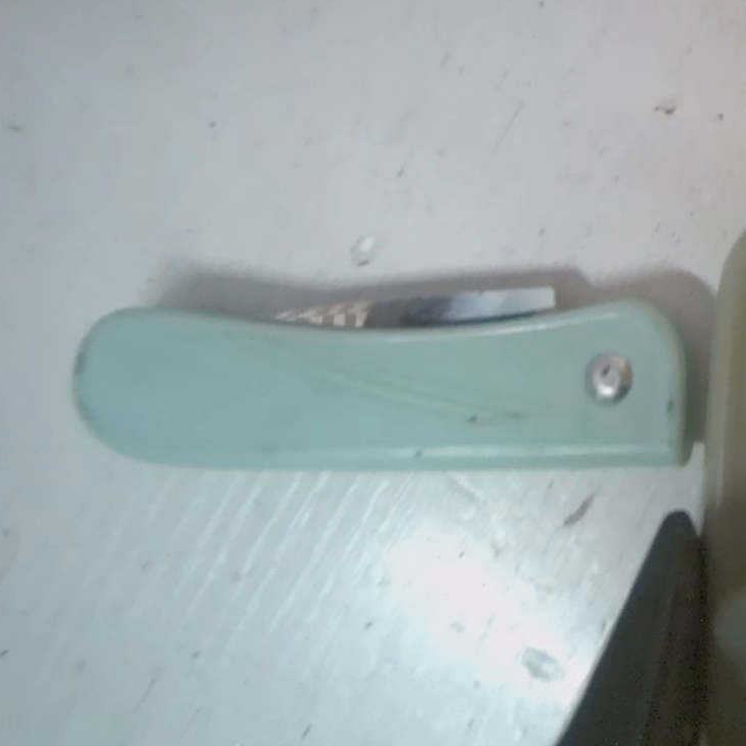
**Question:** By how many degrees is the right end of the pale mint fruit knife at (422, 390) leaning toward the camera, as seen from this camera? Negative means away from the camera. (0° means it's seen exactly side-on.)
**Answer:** 31

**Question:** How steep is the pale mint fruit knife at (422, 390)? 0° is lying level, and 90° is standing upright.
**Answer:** 0 degrees

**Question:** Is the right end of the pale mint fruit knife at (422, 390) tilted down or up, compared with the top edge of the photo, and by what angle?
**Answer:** 2 degrees up

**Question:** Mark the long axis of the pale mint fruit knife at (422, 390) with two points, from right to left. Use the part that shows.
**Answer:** (687, 381) and (66, 403)

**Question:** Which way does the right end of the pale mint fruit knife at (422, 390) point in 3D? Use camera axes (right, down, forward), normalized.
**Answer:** x=0.86, y=0.02, z=-0.51

